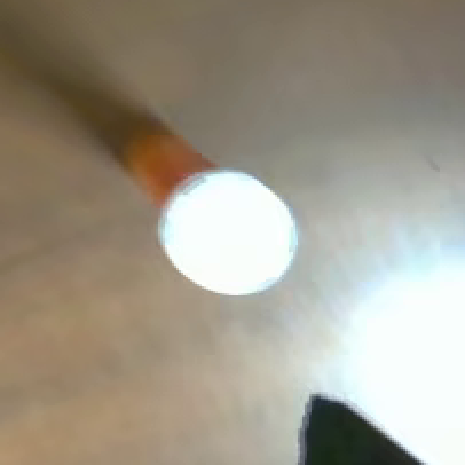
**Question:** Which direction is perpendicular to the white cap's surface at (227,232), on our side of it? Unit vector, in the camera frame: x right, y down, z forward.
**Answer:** [0.20, 0.23, -0.95]

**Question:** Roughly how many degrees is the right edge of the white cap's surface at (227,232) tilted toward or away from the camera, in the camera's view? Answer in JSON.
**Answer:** {"direction": "away", "degrees": 12}

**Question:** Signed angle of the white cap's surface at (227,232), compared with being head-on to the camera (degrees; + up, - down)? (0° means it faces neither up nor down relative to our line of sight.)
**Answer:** -13

